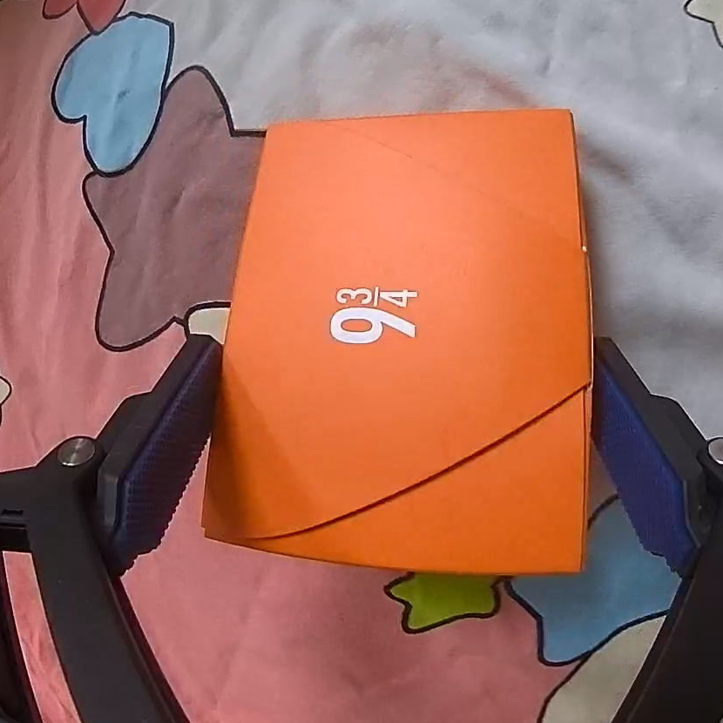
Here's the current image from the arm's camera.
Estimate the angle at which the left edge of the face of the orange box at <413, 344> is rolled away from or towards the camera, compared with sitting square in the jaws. away by 10°
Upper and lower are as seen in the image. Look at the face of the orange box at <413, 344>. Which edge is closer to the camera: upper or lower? lower
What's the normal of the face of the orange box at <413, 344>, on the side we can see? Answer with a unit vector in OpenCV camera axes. x=-0.22, y=-0.16, z=-0.96
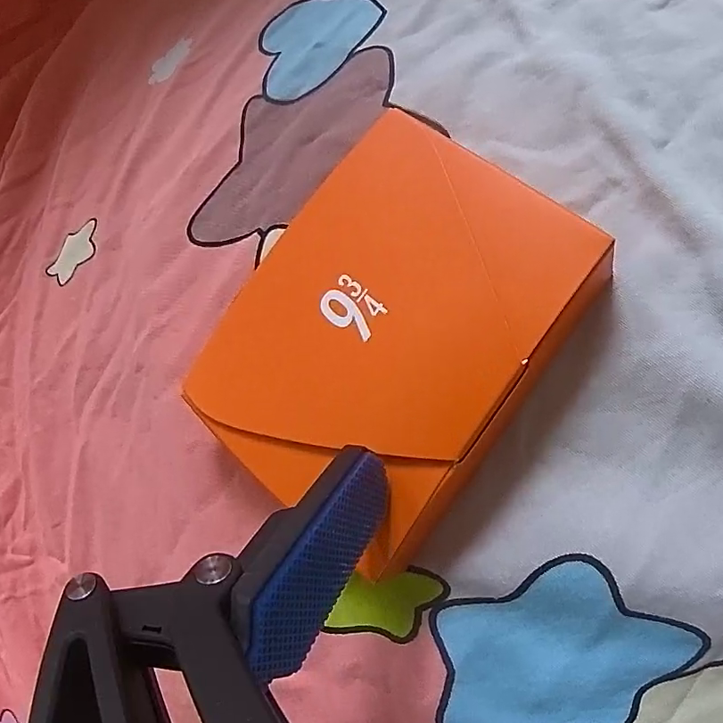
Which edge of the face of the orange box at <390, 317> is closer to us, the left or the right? right
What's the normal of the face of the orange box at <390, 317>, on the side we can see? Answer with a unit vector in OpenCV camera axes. x=-0.39, y=-0.22, z=-0.90
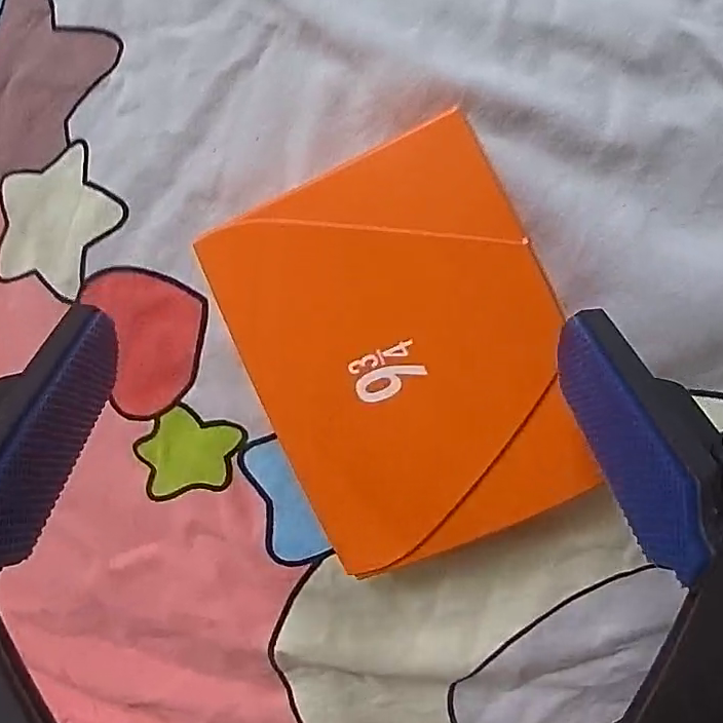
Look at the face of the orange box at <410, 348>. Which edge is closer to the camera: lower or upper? upper
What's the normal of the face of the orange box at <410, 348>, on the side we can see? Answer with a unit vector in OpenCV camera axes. x=-0.19, y=0.16, z=-0.97
